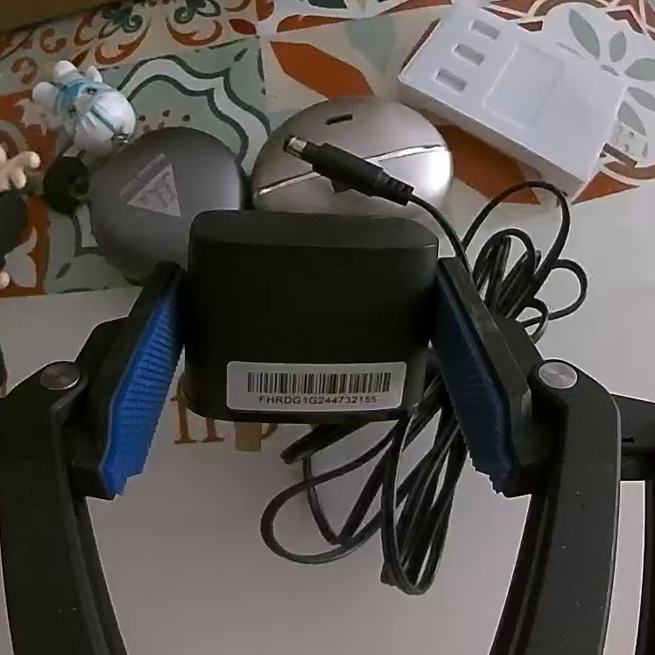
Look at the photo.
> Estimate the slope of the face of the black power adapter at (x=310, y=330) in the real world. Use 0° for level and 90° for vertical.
25 deg
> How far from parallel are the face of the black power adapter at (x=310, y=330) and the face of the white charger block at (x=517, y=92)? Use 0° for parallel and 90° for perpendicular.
24 deg
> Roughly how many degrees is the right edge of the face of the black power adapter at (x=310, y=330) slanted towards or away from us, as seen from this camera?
4 deg away
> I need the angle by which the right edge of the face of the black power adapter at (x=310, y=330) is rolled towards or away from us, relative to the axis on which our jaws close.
3 deg away
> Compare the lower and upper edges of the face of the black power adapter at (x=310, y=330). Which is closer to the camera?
upper
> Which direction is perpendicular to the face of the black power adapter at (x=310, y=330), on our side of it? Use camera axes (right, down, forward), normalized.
[0.09, 0.21, -0.97]
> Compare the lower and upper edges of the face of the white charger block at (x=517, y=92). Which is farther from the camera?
upper
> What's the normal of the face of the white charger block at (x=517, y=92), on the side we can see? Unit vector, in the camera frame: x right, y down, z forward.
[-0.10, -0.16, -0.98]
